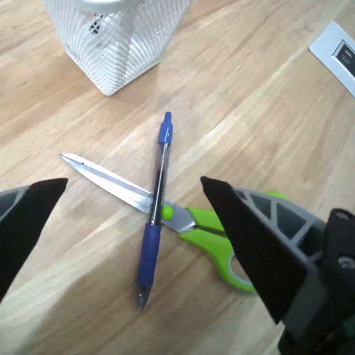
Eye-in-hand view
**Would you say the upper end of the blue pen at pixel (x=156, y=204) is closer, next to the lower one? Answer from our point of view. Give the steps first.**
Ends: upper (x=169, y=111); lower (x=139, y=309)
Axis, lower to upper (right, down, forward): (0.11, -0.96, 0.24)
Result: No

